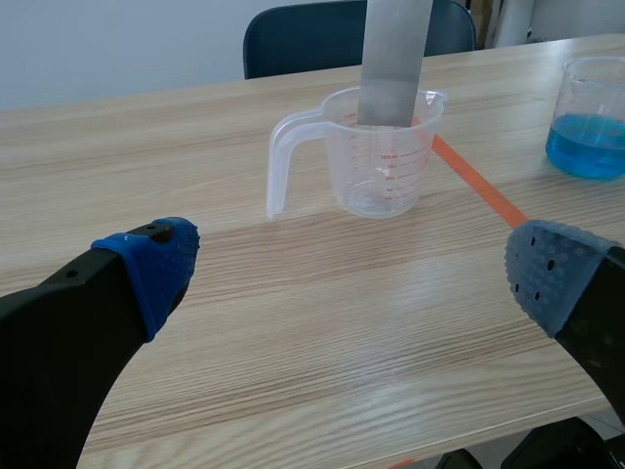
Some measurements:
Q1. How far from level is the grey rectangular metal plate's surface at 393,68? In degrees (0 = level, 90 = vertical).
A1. 84 deg

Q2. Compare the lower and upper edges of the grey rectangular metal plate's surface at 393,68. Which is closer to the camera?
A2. Upper

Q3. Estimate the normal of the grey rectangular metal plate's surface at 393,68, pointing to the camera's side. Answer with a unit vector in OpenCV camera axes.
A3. (-0.14, 0.72, -0.68)

